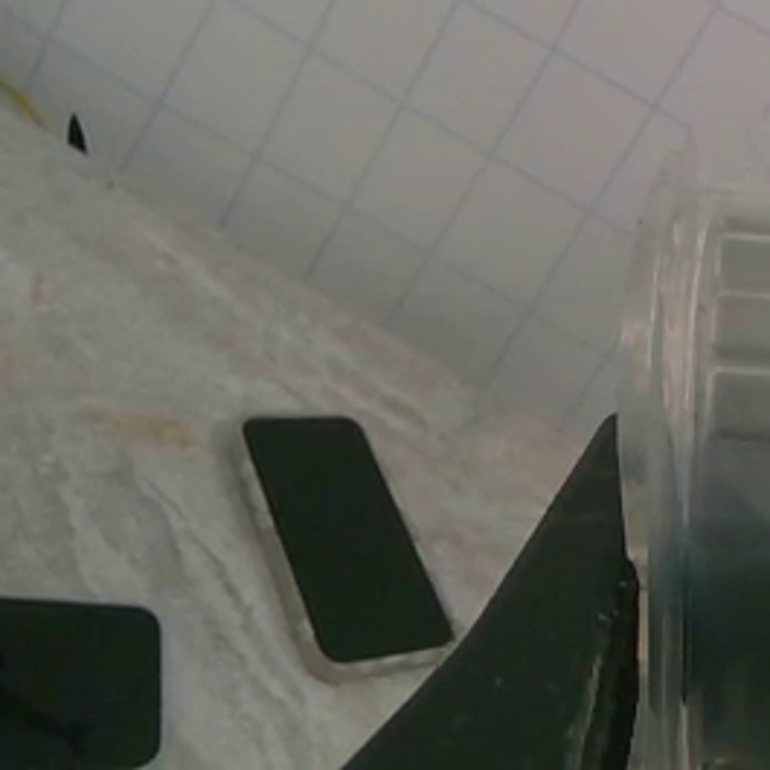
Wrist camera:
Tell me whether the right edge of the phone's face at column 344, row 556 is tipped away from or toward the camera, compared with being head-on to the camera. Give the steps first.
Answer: Normal (right, down, forward): x=0.39, y=-0.71, z=-0.59
Result: Away.
